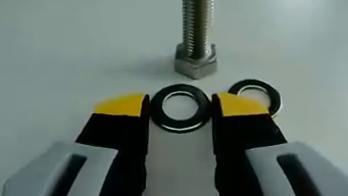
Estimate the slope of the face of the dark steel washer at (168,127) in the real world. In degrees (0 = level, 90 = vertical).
3°
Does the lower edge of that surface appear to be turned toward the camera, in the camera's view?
yes
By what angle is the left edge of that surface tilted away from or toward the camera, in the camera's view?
away by 3°
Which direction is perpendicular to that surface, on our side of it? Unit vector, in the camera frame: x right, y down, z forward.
(-0.02, -0.60, -0.80)
